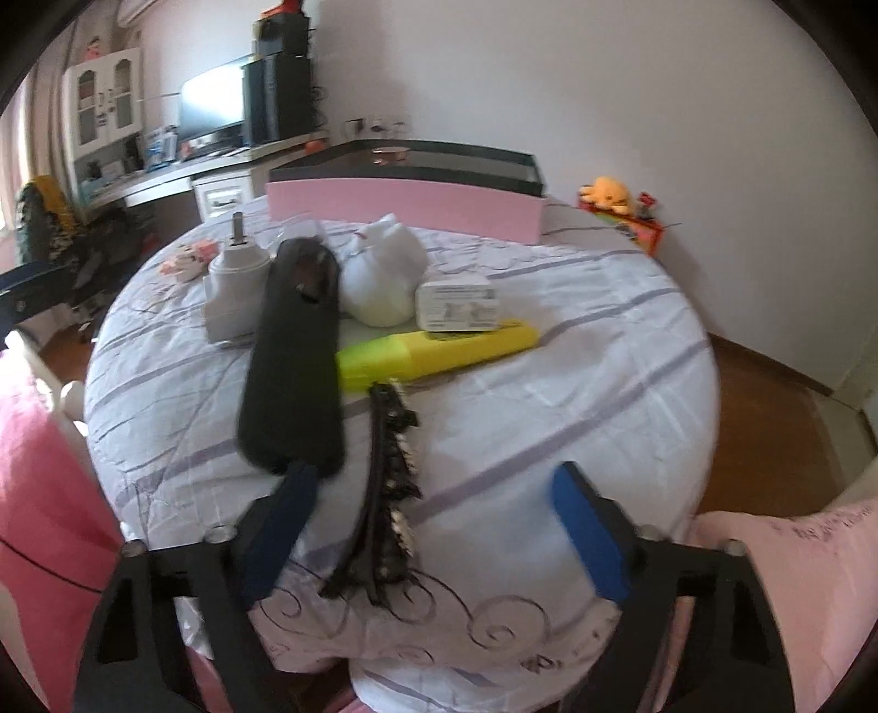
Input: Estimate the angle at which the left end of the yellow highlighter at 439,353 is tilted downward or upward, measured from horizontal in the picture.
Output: 10 degrees downward
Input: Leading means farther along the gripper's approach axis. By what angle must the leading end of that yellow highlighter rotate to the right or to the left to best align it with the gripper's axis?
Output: turn it 71 degrees to the left
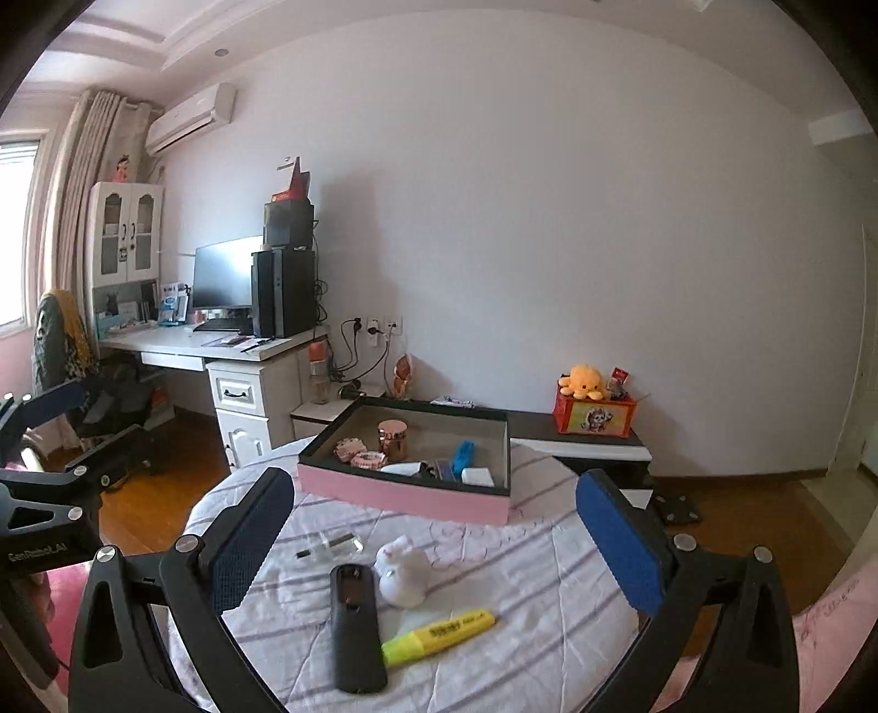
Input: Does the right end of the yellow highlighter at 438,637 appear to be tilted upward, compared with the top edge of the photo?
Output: yes
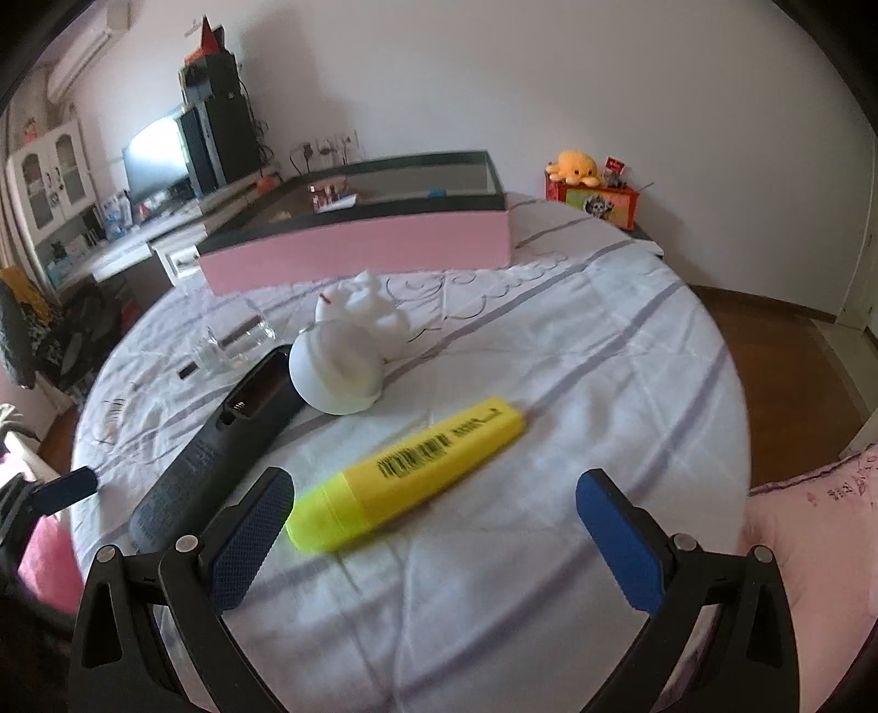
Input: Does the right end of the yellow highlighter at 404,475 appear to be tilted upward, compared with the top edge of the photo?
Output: yes
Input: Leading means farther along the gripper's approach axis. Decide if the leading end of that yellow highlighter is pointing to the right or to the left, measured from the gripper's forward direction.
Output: to the right
